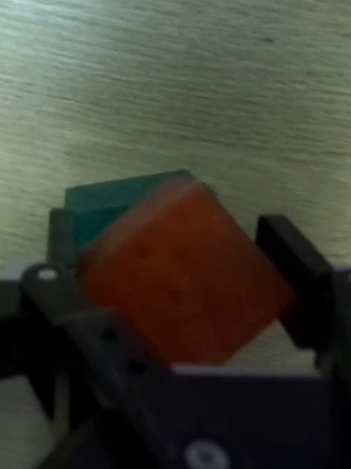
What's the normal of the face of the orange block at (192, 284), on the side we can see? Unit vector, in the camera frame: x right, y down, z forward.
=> [0.24, -0.16, -0.96]
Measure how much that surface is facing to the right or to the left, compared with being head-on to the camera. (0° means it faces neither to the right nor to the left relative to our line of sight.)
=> 16° right
